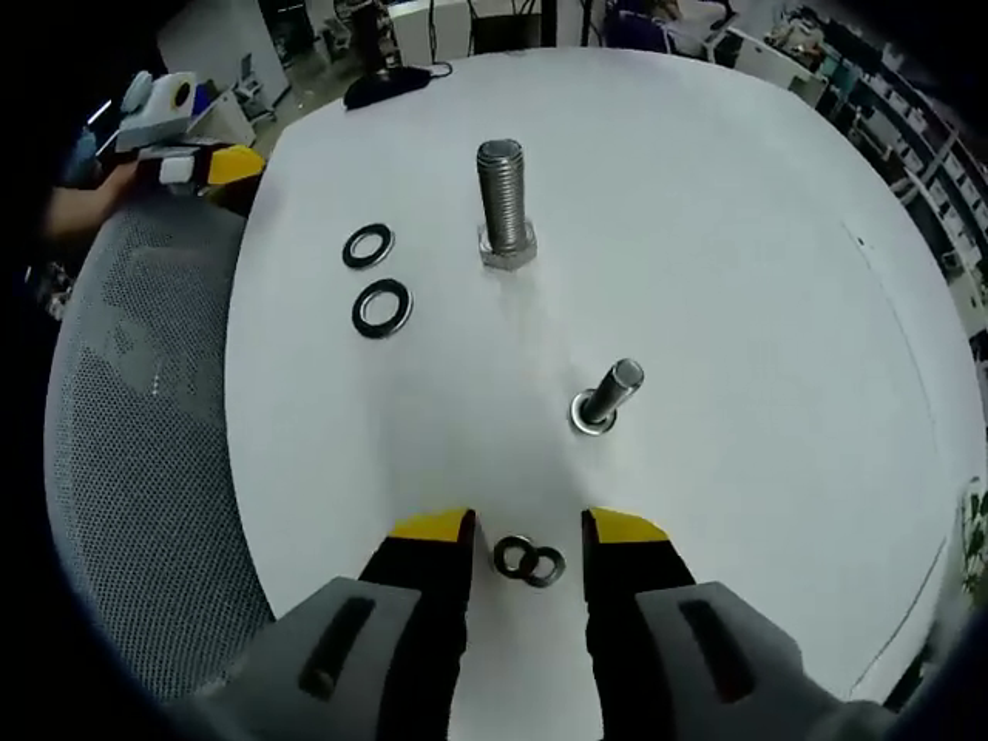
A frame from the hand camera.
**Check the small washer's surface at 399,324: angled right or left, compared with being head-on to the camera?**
left

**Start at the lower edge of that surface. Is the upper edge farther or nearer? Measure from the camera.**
farther

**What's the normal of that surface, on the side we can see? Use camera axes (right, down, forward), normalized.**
x=-0.11, y=-0.33, z=-0.94

